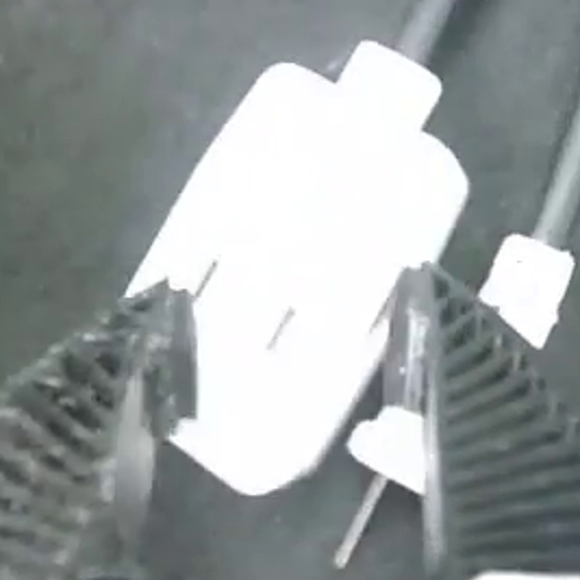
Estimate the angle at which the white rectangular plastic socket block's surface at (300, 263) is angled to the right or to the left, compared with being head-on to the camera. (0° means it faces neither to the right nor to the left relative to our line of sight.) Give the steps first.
Normal (right, down, forward): [-0.09, 0.11, -0.99]
Result: 4 degrees to the left

